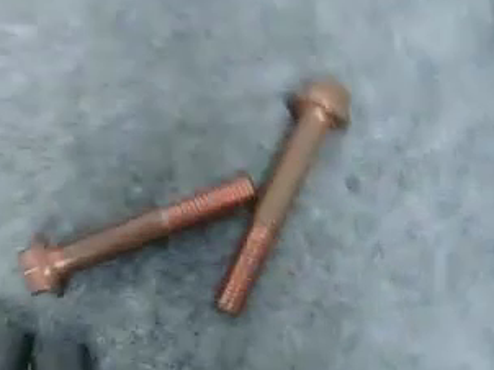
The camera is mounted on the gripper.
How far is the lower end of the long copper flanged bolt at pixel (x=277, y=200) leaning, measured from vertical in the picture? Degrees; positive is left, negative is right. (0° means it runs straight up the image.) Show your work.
Ends: lower (x=225, y=312); upper (x=333, y=79)
Result: 25

